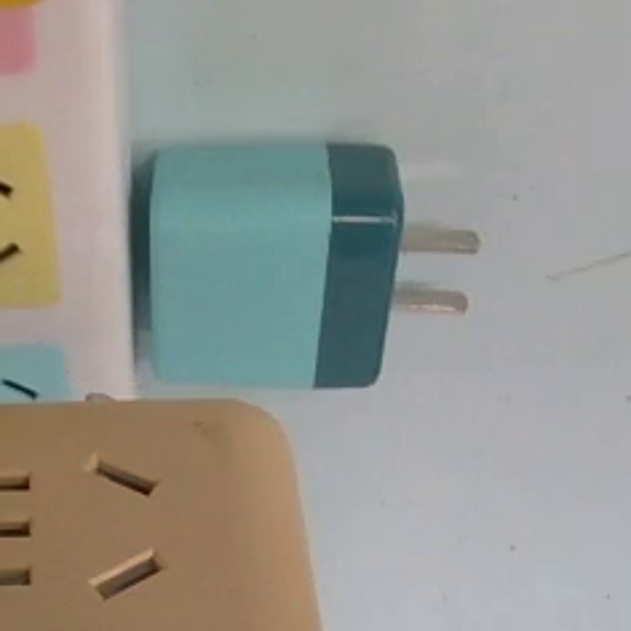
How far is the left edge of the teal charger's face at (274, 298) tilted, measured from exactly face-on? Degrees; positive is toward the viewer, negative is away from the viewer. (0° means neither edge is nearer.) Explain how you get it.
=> Normal (right, down, forward): (0.06, 0.49, -0.87)
Result: 2
